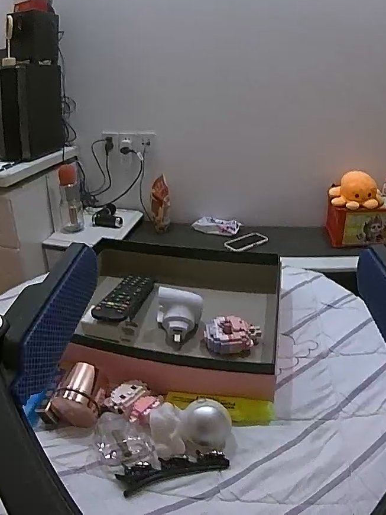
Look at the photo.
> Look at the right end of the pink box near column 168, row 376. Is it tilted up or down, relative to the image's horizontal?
Down.
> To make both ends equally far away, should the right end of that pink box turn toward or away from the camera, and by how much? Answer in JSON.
{"turn": "away", "degrees": 15}
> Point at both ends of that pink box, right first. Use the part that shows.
column 275, row 388 and column 63, row 351
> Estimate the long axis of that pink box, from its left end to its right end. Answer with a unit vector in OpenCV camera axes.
(0.97, 0.09, -0.21)
